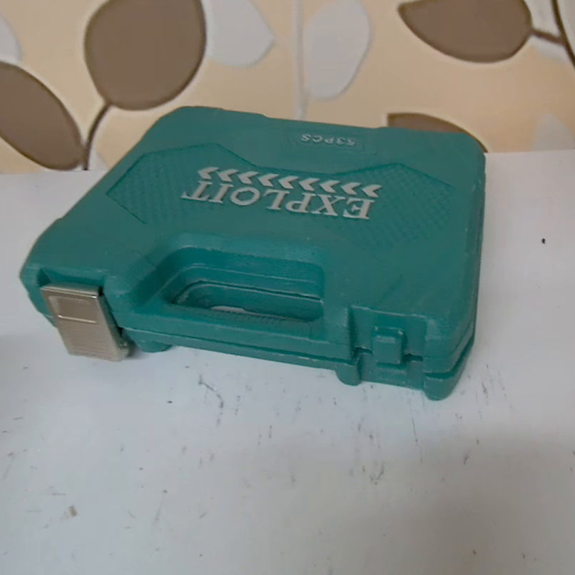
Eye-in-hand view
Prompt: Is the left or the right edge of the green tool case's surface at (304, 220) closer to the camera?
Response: right

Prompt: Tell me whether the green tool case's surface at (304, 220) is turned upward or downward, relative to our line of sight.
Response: up

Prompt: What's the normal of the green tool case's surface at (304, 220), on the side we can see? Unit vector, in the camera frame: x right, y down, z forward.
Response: (-0.13, -0.73, -0.67)

